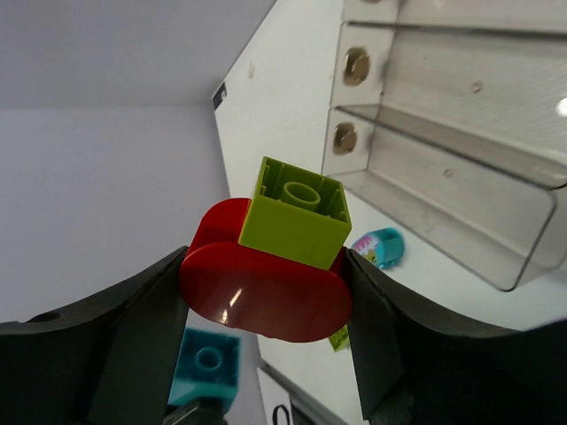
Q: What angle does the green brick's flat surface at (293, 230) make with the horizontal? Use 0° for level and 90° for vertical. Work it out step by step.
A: Normal (right, down, forward): [-0.04, 0.51, -0.86]
Up: [-0.88, 0.16, -0.44]
Result: 60 deg
